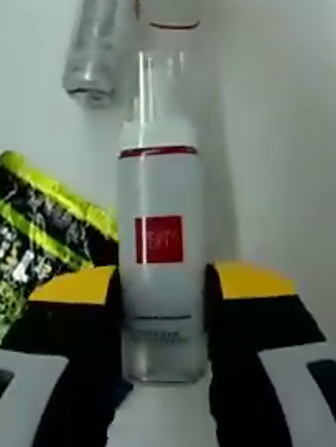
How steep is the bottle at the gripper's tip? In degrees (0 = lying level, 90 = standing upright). 5 deg
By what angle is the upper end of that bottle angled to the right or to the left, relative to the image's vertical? 2 deg to the left
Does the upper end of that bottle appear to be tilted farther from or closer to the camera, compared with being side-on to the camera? Farther from the camera
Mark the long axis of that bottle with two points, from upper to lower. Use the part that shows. (155, 51) and (164, 383)
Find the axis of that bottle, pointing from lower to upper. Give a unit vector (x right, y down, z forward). [-0.04, -0.99, 0.11]
